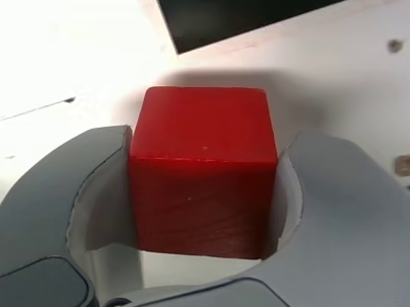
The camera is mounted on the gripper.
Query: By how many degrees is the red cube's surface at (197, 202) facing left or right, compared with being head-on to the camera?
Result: left by 4°
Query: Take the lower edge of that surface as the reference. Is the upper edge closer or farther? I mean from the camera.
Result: closer
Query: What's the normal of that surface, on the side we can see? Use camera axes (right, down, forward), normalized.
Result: x=-0.03, y=0.53, z=-0.84
